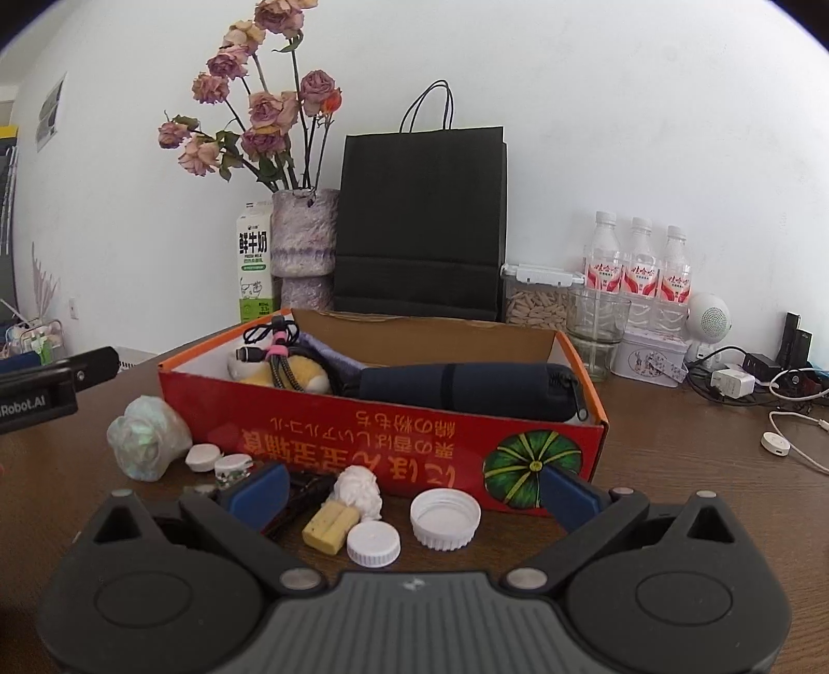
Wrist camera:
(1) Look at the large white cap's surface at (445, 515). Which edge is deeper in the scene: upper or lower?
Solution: The upper edge.
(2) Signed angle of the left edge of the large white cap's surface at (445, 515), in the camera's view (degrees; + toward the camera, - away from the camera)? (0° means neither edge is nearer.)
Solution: 4
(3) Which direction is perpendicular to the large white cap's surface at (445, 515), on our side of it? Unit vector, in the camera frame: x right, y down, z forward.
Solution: [0.01, -0.94, -0.35]
